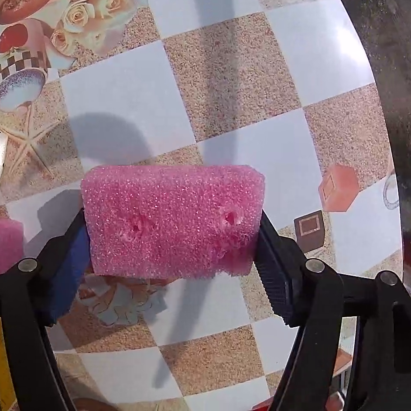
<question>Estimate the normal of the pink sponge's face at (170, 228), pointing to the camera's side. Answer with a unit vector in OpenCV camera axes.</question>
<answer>x=0.08, y=0.32, z=-0.95</answer>
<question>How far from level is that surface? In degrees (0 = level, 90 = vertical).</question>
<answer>5 degrees</answer>
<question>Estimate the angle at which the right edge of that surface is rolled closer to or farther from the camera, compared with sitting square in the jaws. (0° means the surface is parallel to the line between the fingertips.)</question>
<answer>Closer by 3 degrees</answer>
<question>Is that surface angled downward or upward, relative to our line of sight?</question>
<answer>Down</answer>
